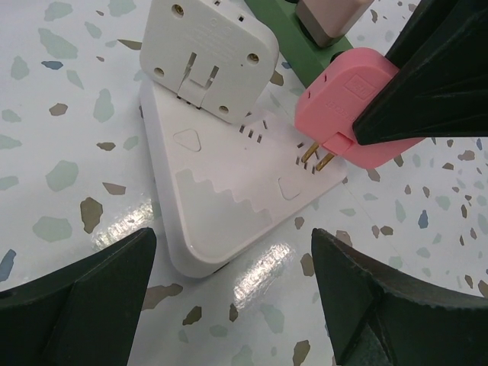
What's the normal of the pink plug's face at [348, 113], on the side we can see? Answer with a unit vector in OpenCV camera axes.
[-0.20, 0.76, -0.62]
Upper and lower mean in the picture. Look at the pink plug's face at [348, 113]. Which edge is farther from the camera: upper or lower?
the lower edge
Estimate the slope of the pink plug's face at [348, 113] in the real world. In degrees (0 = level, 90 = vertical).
75°
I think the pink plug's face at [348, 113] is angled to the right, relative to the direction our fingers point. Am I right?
no
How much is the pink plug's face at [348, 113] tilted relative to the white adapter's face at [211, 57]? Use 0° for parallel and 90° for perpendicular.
3°
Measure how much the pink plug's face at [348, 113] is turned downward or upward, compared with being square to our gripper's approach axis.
3° downward
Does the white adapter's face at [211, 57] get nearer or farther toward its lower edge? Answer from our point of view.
farther
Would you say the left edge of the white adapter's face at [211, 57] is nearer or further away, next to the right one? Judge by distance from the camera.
further away
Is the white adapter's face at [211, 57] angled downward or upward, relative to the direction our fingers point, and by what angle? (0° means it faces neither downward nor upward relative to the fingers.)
3° downward
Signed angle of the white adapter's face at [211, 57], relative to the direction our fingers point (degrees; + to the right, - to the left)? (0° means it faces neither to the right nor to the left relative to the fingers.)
-14
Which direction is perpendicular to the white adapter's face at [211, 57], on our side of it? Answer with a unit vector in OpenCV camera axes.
[-0.24, 0.75, -0.62]
